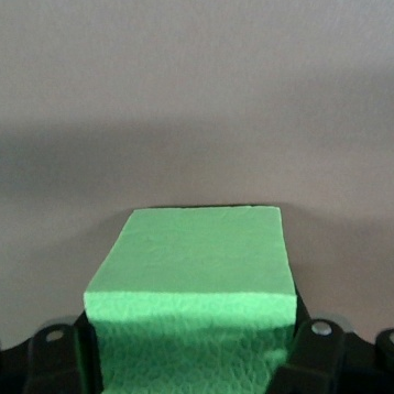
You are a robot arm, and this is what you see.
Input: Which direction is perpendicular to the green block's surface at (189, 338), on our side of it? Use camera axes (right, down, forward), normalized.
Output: [-0.15, 0.32, -0.93]
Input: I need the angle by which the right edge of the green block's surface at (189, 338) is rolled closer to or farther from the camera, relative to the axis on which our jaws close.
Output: 5 degrees closer
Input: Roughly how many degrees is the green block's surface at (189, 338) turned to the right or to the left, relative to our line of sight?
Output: 11 degrees left
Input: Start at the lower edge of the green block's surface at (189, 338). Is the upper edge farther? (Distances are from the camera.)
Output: No
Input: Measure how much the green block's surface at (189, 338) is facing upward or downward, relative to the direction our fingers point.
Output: 4 degrees down
